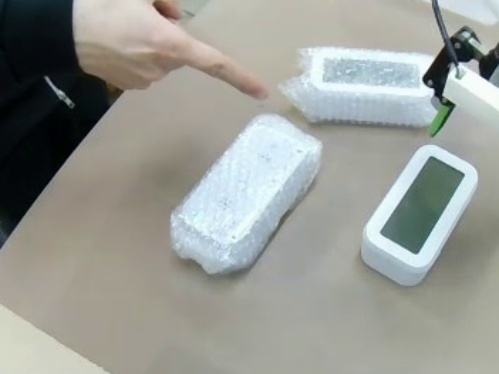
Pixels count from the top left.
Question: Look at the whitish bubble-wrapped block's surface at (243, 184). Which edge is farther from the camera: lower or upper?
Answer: upper

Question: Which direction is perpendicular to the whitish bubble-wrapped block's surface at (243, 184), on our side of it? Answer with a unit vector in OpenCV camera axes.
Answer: (-0.08, -0.53, -0.84)

